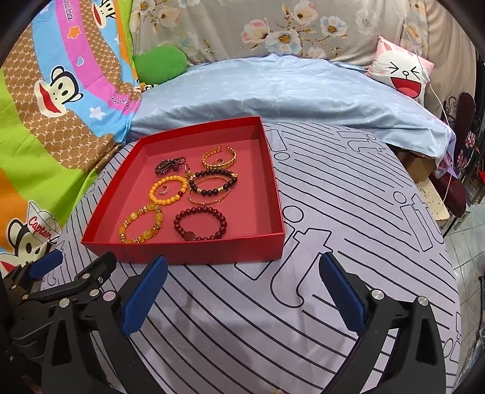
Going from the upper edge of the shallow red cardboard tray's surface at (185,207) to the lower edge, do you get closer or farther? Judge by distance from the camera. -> Closer
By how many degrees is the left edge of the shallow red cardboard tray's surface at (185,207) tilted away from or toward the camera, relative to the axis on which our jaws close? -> 7 deg away from the camera
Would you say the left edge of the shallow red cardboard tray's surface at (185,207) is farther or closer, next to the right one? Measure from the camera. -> Farther
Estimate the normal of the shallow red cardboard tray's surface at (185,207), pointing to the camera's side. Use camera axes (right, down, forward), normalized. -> x=-0.12, y=-0.68, z=-0.73
